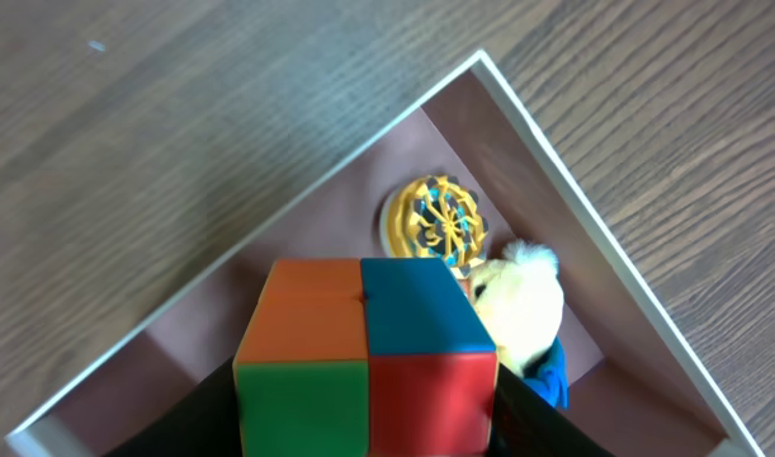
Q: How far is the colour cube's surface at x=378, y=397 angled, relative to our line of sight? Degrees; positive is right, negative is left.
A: 8
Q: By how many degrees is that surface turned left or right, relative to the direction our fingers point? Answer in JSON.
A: {"direction": "right", "degrees": 6}
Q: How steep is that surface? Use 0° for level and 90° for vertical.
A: 4°.
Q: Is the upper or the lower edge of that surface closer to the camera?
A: The upper edge.
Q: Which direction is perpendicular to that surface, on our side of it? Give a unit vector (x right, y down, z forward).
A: x=0.14, y=0.19, z=-0.97
